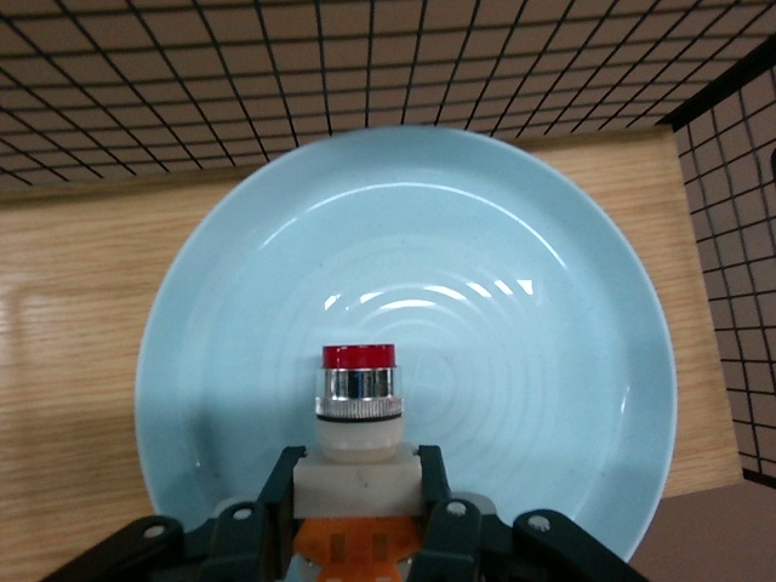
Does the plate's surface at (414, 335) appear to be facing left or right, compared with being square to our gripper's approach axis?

Right.

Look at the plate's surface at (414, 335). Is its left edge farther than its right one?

No.

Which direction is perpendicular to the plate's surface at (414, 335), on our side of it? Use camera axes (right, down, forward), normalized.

(0.16, -0.11, -0.98)

